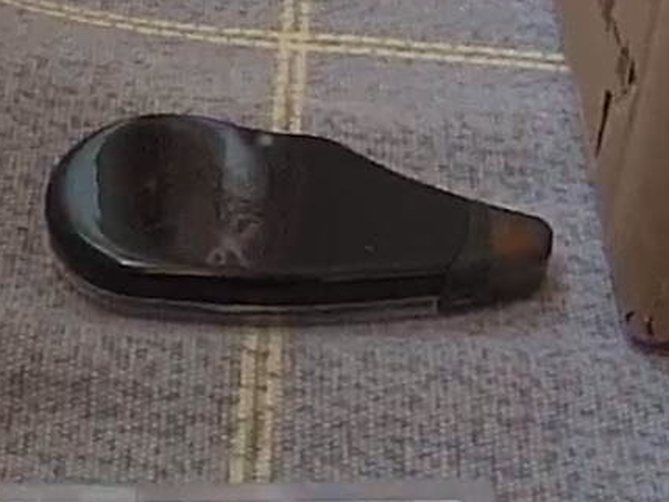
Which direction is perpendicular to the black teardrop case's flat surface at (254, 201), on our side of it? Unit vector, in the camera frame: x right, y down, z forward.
(0.08, -0.67, -0.73)
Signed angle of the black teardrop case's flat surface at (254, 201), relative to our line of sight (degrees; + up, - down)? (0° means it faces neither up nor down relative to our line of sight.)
45
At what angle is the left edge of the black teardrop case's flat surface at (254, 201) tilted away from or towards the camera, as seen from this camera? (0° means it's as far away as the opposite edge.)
2 degrees towards
